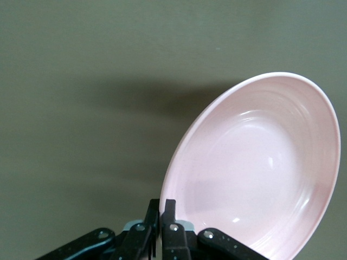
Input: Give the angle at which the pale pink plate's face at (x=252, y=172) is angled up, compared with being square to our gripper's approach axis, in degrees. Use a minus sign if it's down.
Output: -12
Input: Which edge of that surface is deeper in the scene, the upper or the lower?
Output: lower
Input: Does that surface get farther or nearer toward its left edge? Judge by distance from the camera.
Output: nearer
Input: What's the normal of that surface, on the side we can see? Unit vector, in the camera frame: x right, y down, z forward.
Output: (0.24, 0.26, -0.93)
